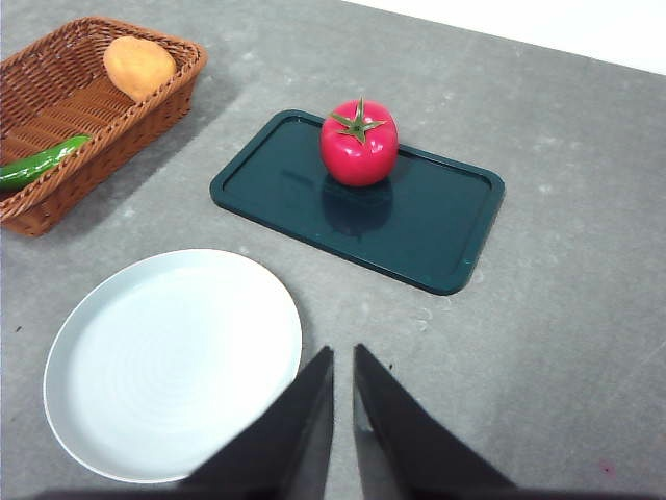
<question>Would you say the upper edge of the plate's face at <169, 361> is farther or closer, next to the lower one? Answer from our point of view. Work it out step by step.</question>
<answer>Normal (right, down, forward): [0.00, -0.61, -0.79]
Result: farther</answer>
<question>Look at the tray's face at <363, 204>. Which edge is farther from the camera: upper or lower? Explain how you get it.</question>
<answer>Normal (right, down, forward): [0.00, -0.62, -0.78]
Result: upper</answer>
